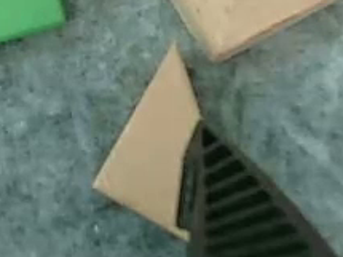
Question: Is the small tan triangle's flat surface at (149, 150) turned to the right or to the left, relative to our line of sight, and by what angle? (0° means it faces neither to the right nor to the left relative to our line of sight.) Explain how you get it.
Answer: Normal (right, down, forward): x=0.12, y=-0.05, z=-0.99
Result: right by 5 degrees

